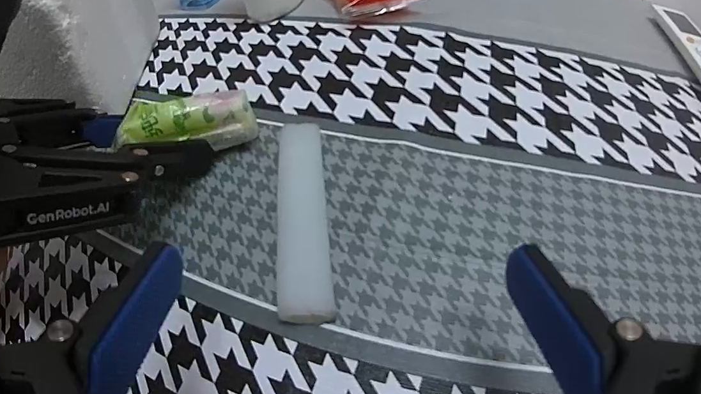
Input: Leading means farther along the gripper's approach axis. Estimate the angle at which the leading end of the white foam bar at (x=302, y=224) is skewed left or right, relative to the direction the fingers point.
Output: left by 6 degrees
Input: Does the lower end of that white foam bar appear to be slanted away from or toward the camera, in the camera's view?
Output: toward
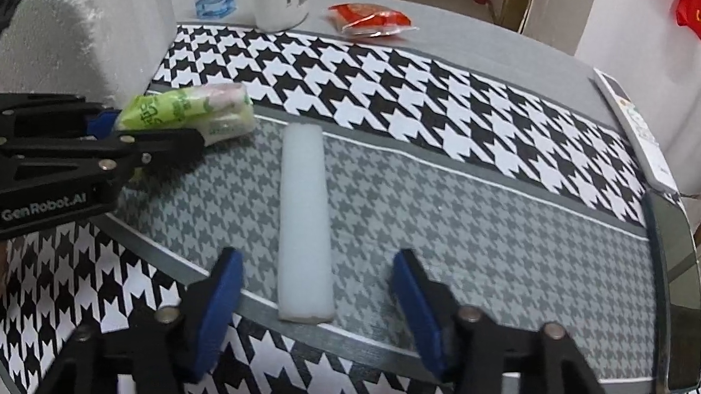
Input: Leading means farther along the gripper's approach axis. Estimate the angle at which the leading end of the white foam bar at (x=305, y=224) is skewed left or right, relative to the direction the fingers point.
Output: left by 3 degrees
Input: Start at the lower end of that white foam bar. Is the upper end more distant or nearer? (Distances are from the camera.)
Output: more distant
